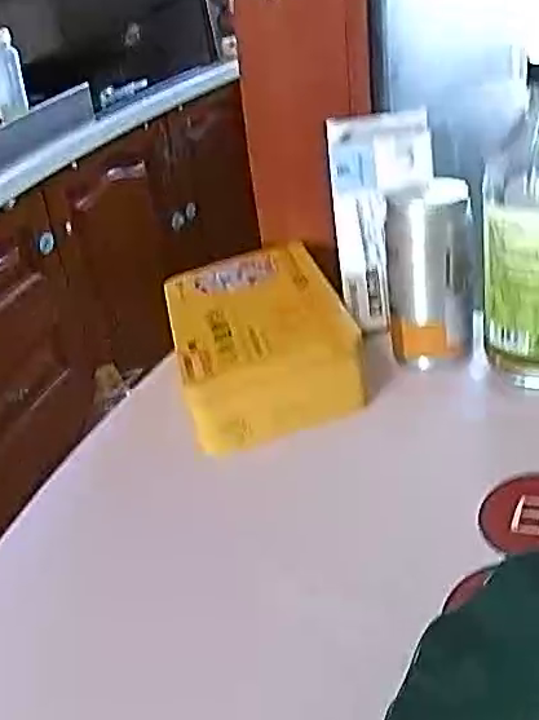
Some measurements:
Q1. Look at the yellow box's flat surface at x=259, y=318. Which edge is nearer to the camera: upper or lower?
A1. Lower

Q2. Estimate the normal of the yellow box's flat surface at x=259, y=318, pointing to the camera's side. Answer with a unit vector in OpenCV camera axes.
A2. x=-0.19, y=-0.86, z=-0.48

